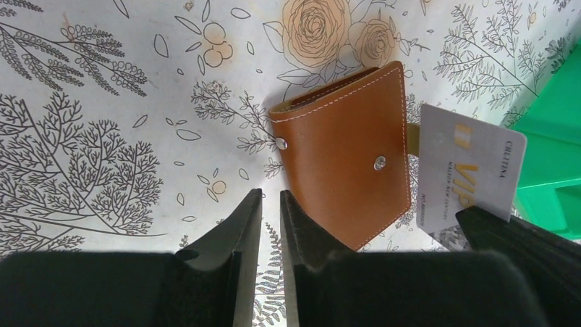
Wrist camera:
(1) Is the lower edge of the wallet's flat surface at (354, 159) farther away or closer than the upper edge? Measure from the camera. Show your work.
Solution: Normal (right, down, forward): (0.51, 0.34, -0.79)
Result: Farther away.
